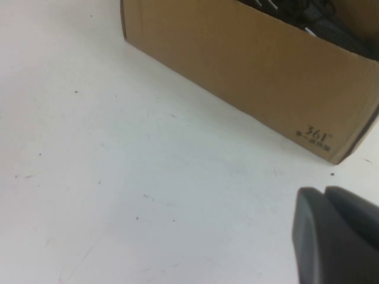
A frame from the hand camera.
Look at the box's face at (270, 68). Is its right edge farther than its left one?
No.
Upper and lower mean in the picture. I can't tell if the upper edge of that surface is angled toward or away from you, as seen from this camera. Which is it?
Toward me.
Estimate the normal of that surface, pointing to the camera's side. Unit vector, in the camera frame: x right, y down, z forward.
[-0.64, 0.61, -0.46]
